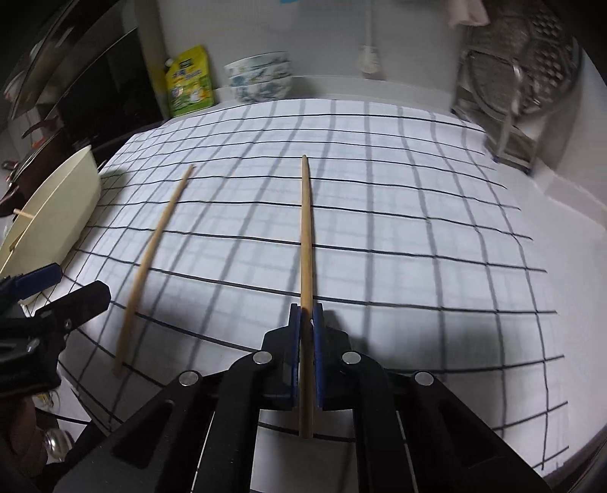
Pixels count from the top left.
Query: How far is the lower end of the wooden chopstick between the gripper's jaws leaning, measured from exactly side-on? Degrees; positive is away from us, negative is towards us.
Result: -39
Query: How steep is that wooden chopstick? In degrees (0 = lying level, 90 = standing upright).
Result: 0 deg
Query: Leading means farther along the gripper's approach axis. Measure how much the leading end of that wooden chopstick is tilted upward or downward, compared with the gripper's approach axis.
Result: 40 deg up
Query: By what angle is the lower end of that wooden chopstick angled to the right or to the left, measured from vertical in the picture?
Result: 0 deg
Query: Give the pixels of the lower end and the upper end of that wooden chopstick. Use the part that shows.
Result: 307,438 and 305,155
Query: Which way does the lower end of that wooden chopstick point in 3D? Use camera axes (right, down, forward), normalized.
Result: (0.00, 0.79, -0.62)
